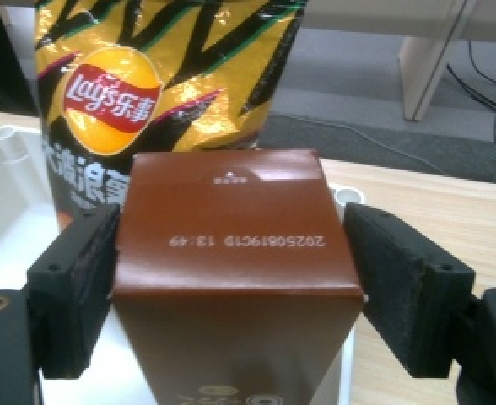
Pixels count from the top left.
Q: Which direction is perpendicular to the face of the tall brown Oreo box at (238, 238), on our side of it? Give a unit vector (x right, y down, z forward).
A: [0.03, -0.66, -0.75]
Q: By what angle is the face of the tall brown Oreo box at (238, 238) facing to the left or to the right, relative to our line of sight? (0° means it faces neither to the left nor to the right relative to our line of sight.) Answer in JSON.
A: {"direction": "right", "degrees": 1}
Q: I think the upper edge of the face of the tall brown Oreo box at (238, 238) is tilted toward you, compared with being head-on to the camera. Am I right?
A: no
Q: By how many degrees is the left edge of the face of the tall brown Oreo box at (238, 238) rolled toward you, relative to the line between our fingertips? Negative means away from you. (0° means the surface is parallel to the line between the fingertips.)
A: -5
